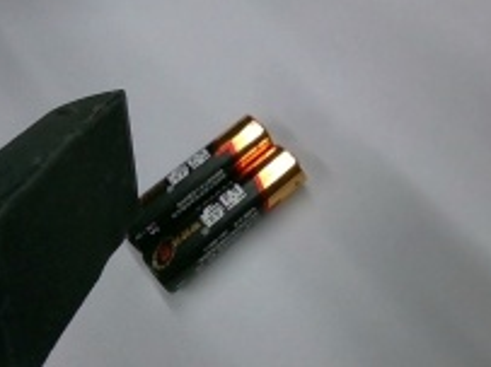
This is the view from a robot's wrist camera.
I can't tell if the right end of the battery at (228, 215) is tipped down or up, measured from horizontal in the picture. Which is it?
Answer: up
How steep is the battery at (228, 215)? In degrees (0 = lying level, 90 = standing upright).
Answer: 2°
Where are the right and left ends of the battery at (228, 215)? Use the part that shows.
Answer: (297, 164) and (153, 271)
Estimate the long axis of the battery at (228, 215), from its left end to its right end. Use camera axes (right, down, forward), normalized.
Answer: [0.81, -0.59, 0.02]
